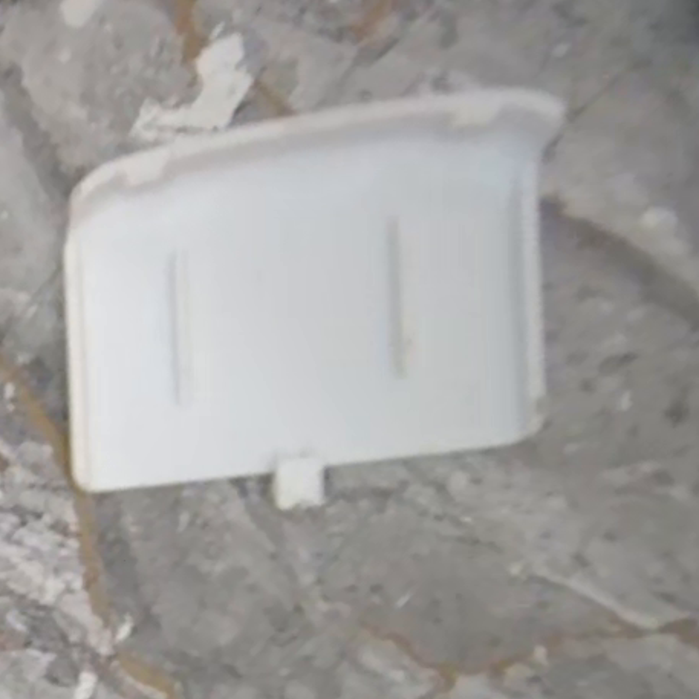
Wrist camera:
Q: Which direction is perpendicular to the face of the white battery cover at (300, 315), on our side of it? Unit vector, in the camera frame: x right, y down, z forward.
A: x=0.37, y=-0.26, z=-0.89
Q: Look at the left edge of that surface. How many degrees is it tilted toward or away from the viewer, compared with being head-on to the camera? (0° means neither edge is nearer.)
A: Toward by 21 degrees
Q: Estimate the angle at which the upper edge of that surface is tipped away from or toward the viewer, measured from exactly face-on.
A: Away by 18 degrees
